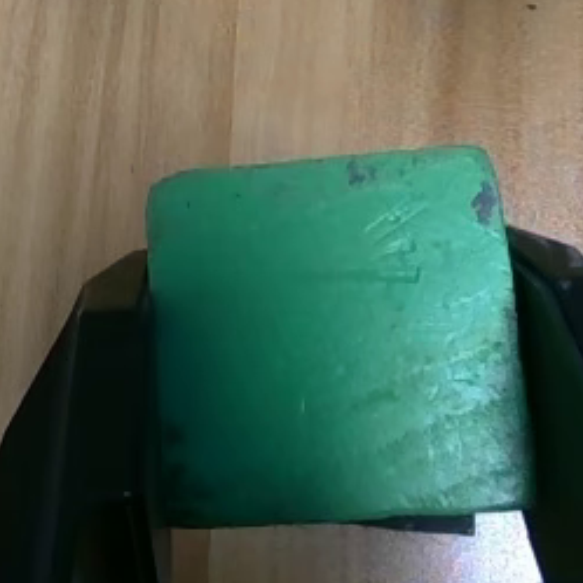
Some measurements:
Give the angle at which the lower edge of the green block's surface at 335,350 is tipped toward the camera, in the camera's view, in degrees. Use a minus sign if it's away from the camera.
5

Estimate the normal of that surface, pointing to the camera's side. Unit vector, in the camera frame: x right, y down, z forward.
x=-0.01, y=-0.14, z=-0.99

